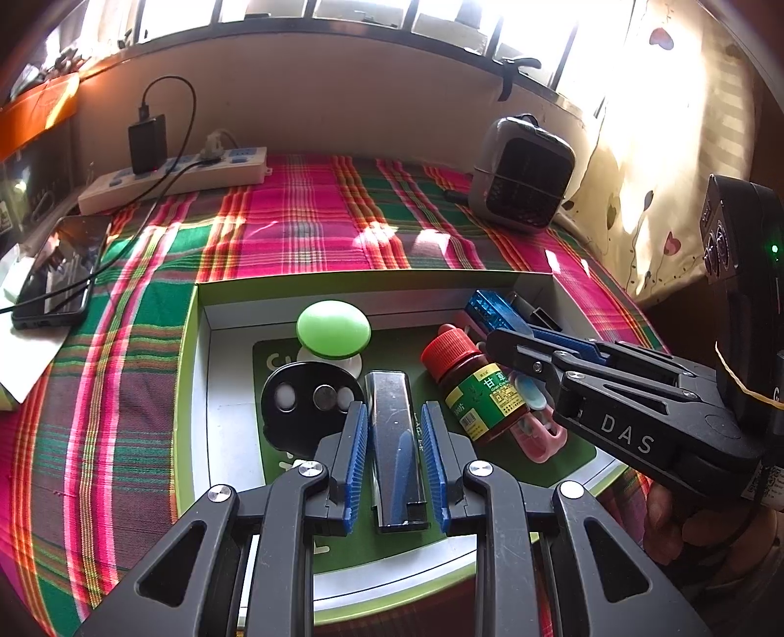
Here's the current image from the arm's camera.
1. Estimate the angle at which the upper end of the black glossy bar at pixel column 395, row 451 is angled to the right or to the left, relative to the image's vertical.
6° to the left
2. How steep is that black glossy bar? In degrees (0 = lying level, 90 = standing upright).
1°
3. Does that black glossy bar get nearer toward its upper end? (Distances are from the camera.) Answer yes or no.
No
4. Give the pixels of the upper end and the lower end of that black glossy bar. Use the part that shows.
column 387, row 369 and column 403, row 531
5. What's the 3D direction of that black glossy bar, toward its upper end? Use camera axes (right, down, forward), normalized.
[-0.09, -0.71, 0.70]
